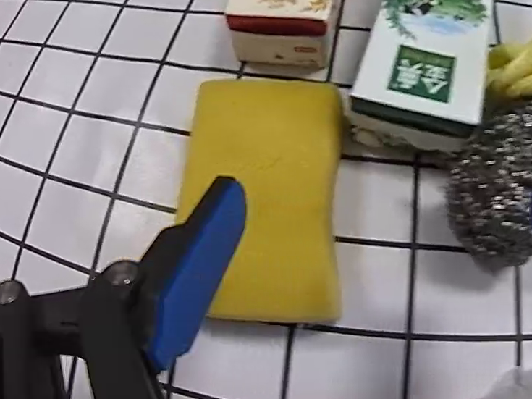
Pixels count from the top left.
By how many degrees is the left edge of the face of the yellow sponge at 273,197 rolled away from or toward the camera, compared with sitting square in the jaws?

toward the camera by 5°

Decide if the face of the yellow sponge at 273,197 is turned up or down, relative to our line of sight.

up

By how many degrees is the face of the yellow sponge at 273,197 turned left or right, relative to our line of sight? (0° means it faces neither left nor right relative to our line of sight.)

left by 7°

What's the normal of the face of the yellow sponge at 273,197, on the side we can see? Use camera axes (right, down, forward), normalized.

[-0.14, -0.33, -0.94]

